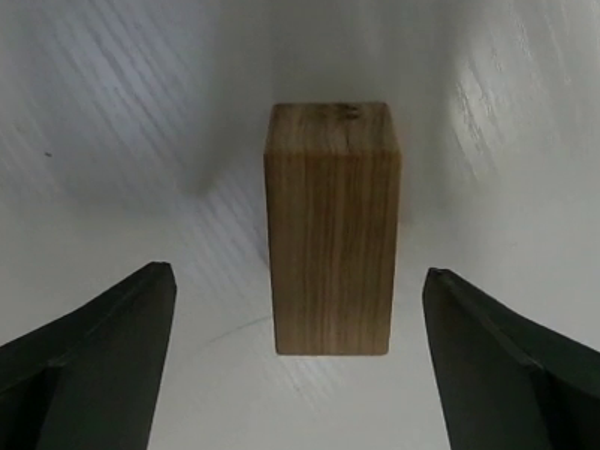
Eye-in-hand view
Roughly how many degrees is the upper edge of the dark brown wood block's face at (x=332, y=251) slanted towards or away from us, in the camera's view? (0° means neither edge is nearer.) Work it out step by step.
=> Normal (right, down, forward): x=0.01, y=0.53, z=-0.85
Result: towards us by 35°
